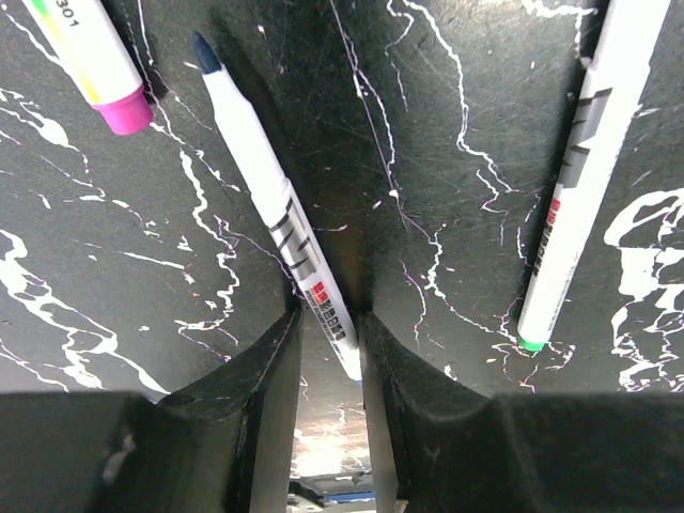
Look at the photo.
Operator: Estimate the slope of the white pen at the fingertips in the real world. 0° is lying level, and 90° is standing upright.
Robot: 2°.
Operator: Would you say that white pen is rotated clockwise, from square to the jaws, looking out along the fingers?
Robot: No.
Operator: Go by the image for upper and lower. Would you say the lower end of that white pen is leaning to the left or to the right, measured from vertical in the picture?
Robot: To the right.
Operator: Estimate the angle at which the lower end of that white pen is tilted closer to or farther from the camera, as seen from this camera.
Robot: 45° farther from the camera.
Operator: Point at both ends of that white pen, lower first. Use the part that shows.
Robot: (x=364, y=378) and (x=193, y=33)
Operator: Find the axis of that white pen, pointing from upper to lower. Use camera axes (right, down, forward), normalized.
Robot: x=0.26, y=0.66, z=0.70
